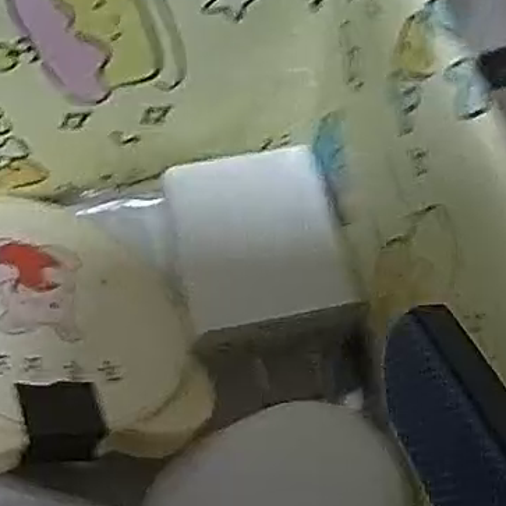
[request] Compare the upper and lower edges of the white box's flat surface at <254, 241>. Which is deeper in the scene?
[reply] upper
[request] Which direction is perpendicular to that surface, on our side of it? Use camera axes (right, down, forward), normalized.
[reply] [0.06, -0.47, -0.88]
